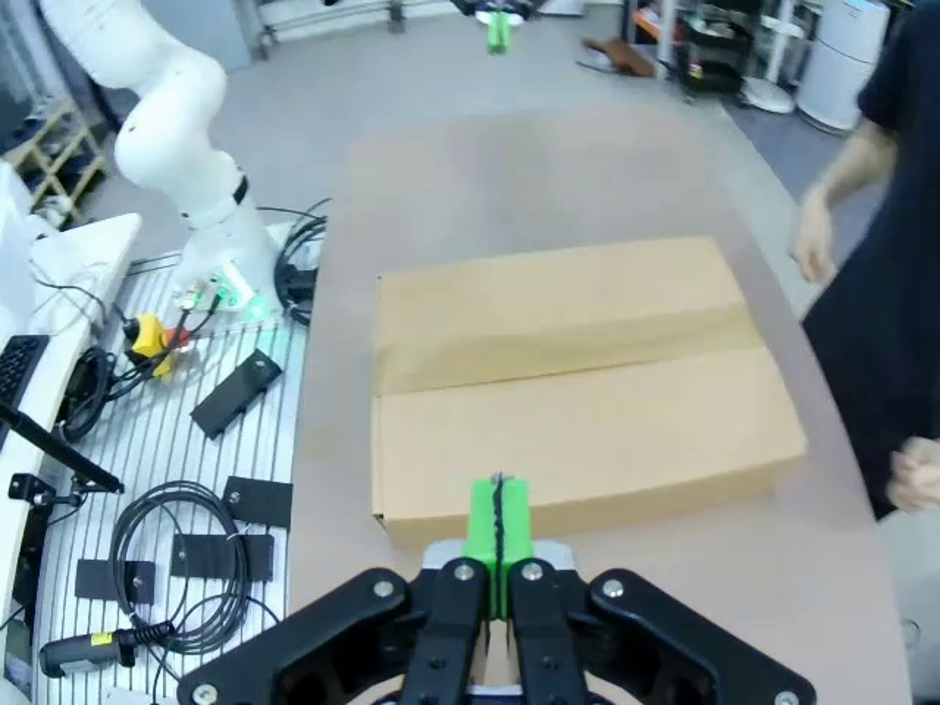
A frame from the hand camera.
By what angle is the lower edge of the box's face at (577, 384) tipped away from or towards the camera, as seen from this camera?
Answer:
32 degrees towards
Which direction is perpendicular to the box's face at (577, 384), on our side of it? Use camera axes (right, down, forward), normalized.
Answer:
[-0.08, -0.58, -0.81]
